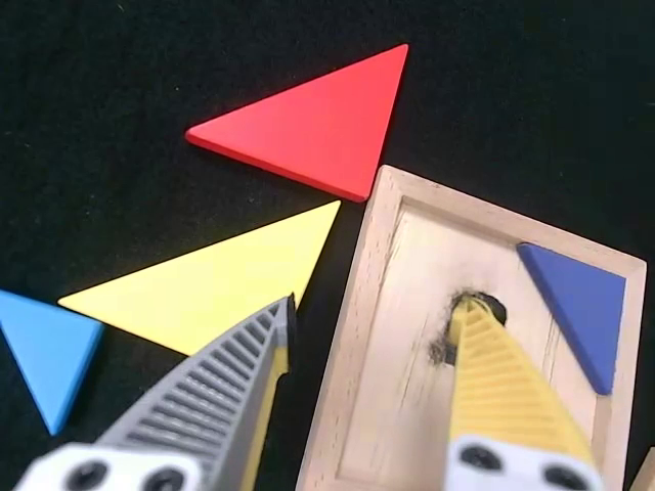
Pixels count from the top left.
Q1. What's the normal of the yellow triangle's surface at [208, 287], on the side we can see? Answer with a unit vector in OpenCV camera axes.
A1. [0.25, -0.12, -0.96]

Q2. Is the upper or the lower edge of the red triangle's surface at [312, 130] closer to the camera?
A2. The lower edge

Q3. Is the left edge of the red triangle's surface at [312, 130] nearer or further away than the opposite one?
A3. Nearer

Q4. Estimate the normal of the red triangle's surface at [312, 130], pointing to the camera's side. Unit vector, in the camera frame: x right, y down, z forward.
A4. [0.24, -0.14, -0.96]

